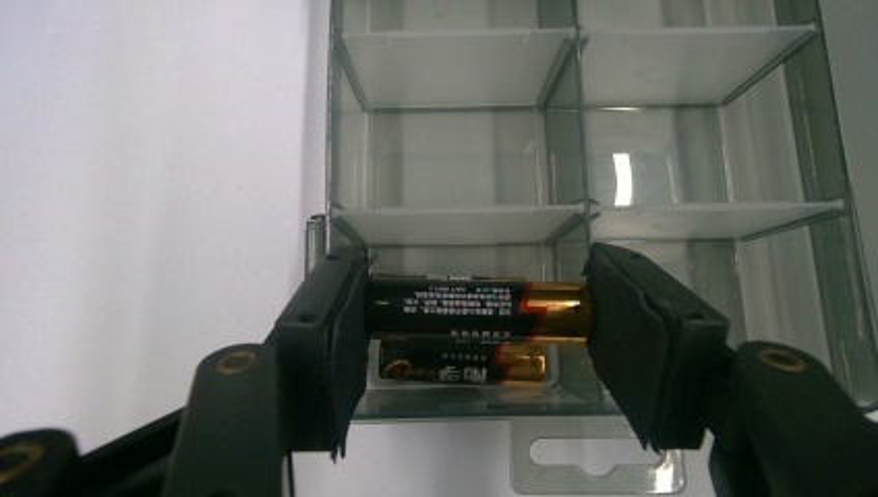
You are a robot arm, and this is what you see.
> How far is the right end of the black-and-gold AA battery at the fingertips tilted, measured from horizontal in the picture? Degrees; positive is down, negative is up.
3
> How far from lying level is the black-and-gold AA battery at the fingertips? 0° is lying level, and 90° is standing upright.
0°.
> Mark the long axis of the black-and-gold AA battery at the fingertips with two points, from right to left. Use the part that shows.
(591, 316) and (366, 305)
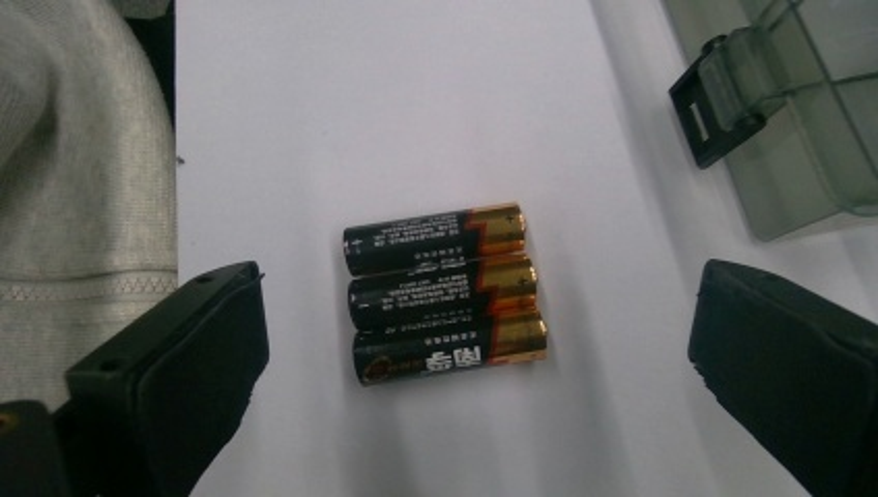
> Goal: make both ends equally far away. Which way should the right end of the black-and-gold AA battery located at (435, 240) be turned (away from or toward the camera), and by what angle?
Turn it 1° toward the camera.
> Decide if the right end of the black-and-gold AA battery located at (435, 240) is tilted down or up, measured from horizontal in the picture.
Up.
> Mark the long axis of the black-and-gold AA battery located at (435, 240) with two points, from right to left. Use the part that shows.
(525, 225) and (345, 255)
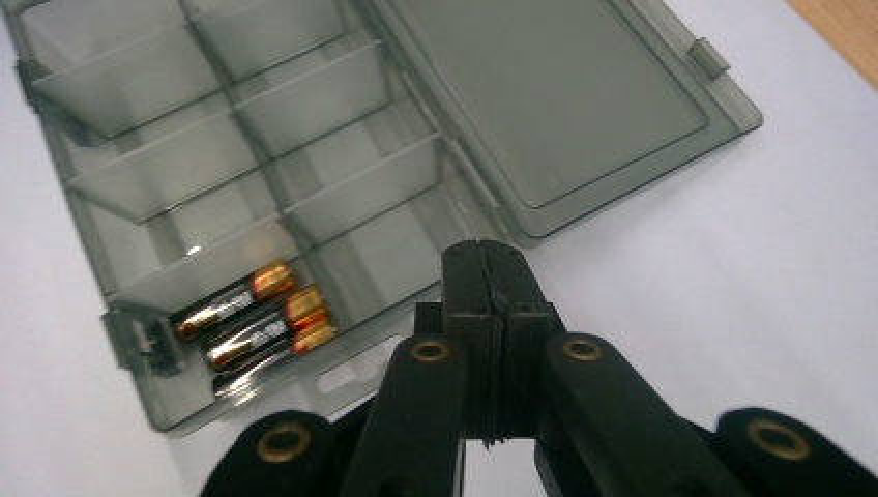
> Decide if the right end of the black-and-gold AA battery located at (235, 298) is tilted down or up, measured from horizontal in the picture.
Up.
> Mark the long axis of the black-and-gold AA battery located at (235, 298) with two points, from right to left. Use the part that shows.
(289, 269) and (174, 330)
